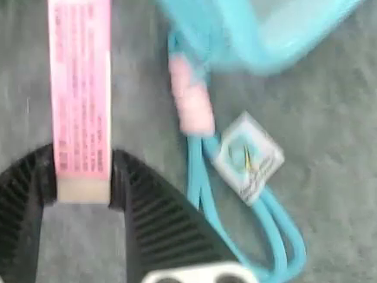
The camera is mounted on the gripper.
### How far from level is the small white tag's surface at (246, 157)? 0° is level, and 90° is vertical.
1°

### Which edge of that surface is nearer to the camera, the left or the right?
Left

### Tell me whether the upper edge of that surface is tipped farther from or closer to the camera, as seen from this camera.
Closer

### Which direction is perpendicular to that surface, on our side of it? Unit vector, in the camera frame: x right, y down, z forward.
x=0.27, y=0.37, z=-0.89

